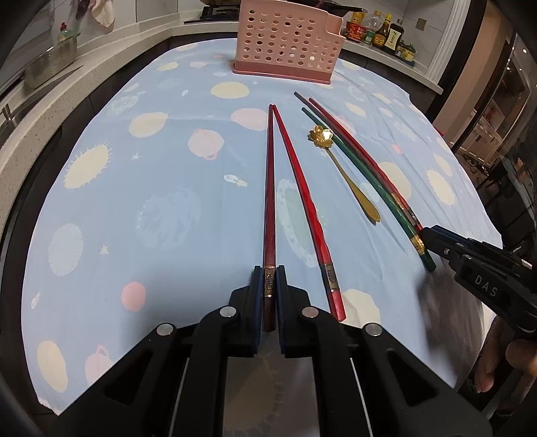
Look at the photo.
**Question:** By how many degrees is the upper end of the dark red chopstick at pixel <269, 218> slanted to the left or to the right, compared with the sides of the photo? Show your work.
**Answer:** Ends: upper <270, 105>; lower <269, 331>
Result: 0°

